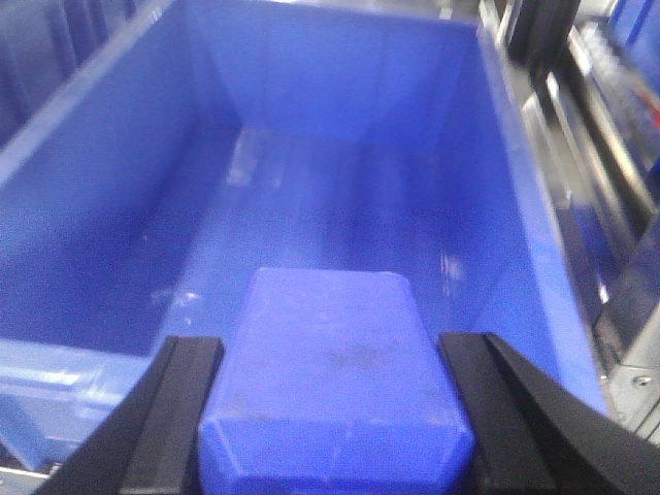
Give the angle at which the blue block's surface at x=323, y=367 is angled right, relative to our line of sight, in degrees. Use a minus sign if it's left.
2
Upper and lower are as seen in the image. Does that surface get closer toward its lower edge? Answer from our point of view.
yes
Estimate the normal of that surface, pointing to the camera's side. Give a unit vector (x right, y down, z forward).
[0.03, -0.91, -0.41]
